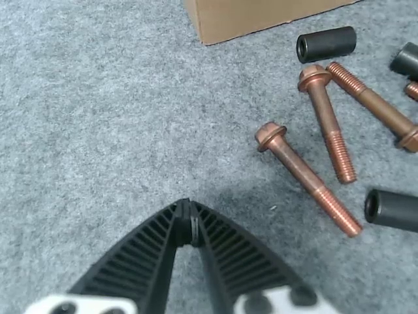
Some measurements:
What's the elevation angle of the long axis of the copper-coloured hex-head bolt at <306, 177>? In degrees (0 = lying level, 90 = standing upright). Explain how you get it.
Ends: upper <261, 127>; lower <358, 234>
Axis, lower to upper (right, down, forward): x=-0.60, y=-0.74, z=0.30
Up: x=-0.06, y=-0.42, z=-0.91
Result: 5 degrees

